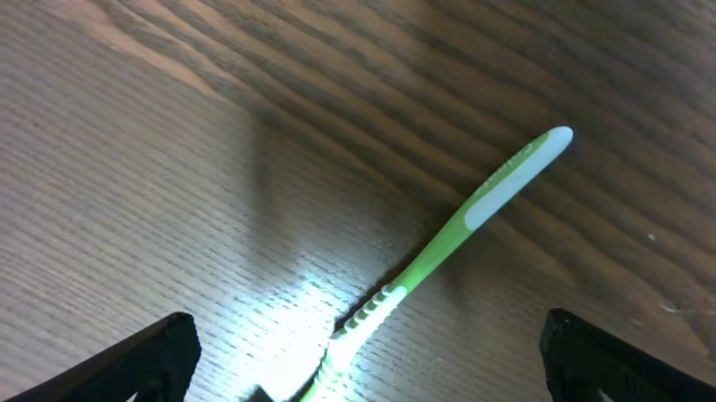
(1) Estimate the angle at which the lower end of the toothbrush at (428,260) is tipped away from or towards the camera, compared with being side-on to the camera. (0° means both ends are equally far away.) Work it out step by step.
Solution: Ends: lower (295,394); upper (562,122)
Axis, upper to lower (right, down, forward): [-0.68, 0.73, 0.11]
Result: 7° away
